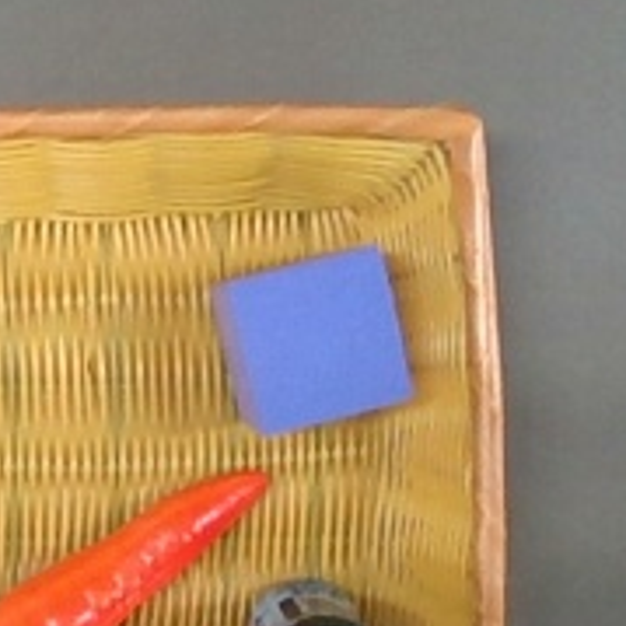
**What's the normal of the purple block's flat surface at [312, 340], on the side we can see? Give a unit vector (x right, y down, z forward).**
[0.16, 0.00, -0.99]

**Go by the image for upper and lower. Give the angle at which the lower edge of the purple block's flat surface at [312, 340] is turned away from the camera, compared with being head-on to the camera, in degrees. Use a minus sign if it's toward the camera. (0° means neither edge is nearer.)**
1

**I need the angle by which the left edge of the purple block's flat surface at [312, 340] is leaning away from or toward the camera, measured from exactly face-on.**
toward by 9°

